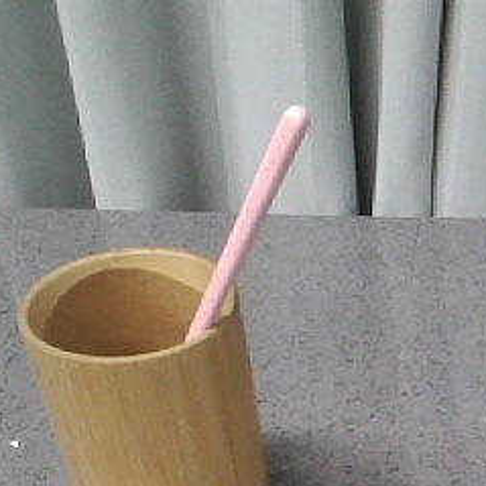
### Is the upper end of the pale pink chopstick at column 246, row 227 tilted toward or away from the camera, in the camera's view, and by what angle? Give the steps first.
Ends: upper column 302, row 107; lower column 192, row 343
Axis, lower to upper (right, down, forward): x=0.34, y=-0.69, z=-0.64
Result: 40° toward the camera

